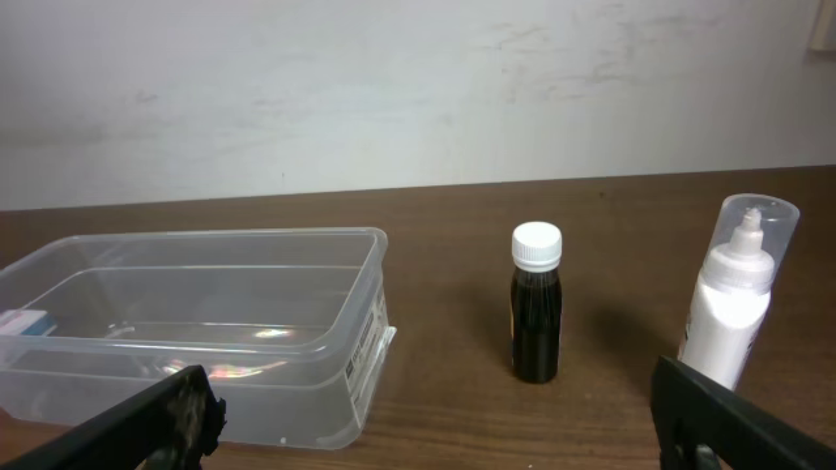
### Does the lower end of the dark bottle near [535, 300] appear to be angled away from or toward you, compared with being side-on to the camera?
Away

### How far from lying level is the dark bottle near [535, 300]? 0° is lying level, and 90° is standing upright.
85 degrees

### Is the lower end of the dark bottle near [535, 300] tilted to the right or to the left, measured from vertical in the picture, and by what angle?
Left by 1 degree

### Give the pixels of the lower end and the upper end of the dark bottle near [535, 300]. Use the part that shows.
[534, 382] and [536, 222]

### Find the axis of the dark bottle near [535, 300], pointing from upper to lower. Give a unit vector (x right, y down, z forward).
x=0.10, y=0.91, z=0.40

